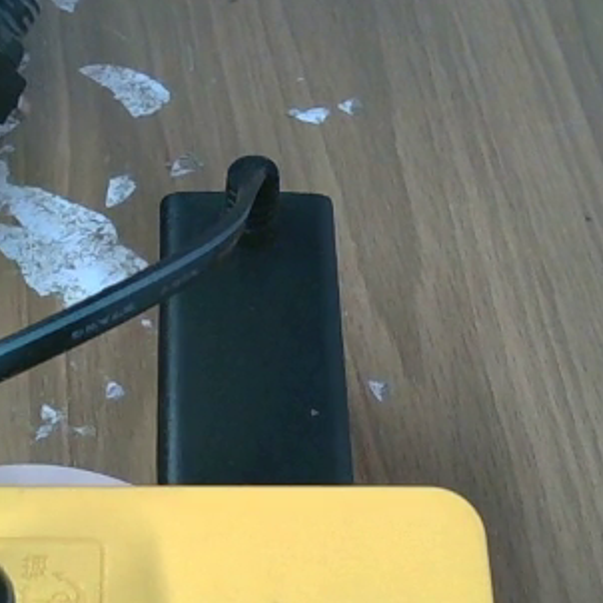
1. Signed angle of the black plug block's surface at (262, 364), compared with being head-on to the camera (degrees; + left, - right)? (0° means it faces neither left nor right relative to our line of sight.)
-4
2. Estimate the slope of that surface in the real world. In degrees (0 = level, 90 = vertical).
3 deg
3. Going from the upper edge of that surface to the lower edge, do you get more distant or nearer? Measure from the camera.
nearer
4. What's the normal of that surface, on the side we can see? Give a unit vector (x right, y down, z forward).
[0.10, -0.49, -0.87]
